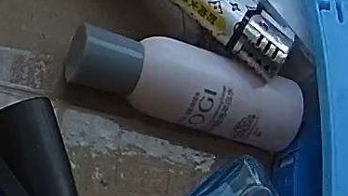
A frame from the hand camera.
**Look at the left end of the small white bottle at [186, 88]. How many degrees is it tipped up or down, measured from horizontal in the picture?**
19° up.

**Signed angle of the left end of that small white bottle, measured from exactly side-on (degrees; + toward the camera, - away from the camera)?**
25

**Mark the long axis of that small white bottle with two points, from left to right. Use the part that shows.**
[69, 50] and [299, 129]

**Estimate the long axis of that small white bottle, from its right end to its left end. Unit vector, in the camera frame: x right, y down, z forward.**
[-0.88, -0.28, -0.38]

